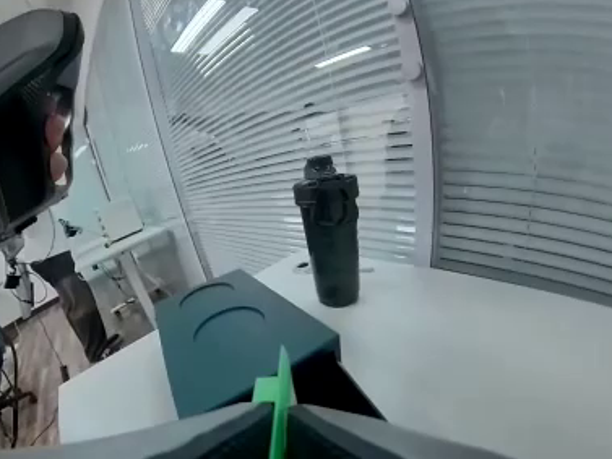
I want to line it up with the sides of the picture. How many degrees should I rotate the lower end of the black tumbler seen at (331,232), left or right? turn it left by 8 degrees
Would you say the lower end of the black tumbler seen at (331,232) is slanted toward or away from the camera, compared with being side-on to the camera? away from the camera
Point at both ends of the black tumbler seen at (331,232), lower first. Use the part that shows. (341,307) and (319,155)
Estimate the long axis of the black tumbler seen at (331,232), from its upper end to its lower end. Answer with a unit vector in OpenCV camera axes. x=0.18, y=0.93, z=0.31
